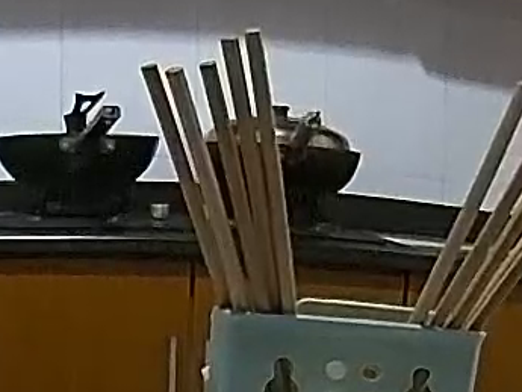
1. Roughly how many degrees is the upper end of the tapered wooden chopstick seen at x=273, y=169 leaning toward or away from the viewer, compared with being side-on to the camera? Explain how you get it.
Ends: upper x=252, y=29; lower x=290, y=312
Axis, lower to upper (right, down, forward): (-0.11, -0.94, -0.32)
Result: toward the viewer by 17 deg
